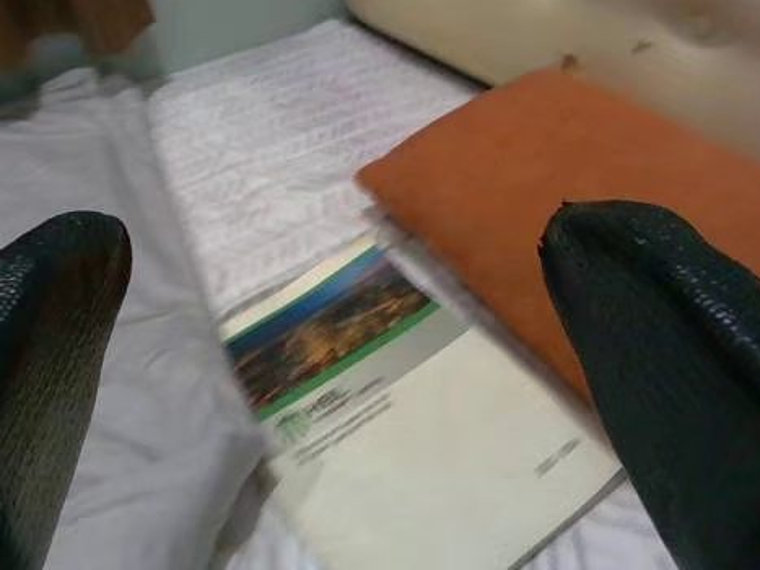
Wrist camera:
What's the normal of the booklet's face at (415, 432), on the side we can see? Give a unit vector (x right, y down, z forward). [-0.07, -0.72, -0.69]
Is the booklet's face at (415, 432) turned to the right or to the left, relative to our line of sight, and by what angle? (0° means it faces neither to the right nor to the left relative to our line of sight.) to the left by 2 deg
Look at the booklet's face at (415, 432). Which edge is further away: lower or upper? the upper edge
